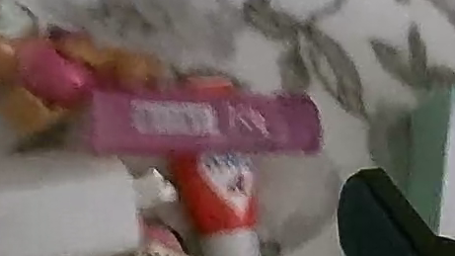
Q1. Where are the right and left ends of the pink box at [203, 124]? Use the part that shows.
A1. [321, 123] and [85, 122]

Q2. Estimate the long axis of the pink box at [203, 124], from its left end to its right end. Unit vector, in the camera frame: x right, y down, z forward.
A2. x=0.88, y=0.00, z=0.47

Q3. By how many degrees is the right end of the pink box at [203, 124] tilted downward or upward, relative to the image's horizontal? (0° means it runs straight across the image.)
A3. 0°

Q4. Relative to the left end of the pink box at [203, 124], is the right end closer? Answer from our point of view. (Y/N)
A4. N

